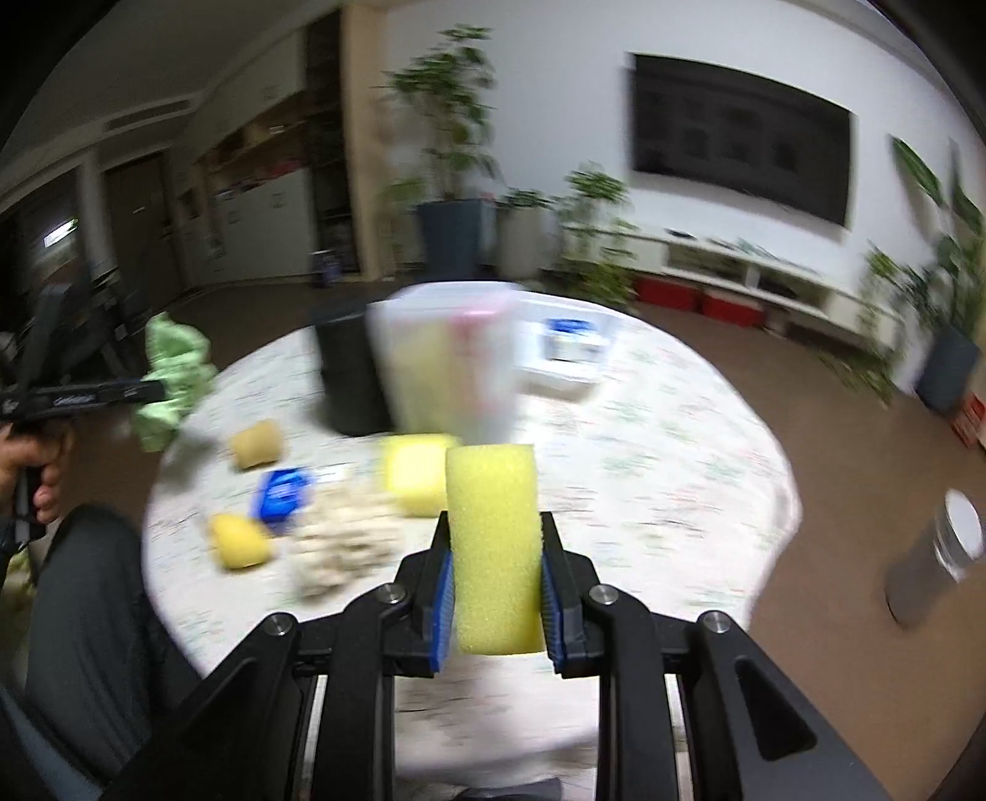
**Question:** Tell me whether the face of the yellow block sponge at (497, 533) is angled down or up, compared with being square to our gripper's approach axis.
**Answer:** up

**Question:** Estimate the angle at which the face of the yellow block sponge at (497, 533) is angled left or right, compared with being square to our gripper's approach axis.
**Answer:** left by 1°

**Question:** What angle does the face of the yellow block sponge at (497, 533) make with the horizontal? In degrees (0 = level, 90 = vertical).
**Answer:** 36°

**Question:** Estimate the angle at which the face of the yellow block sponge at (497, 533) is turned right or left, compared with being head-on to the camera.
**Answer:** 0°

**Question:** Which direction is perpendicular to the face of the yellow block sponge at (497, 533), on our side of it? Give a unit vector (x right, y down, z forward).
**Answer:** (-0.02, -0.34, -0.94)

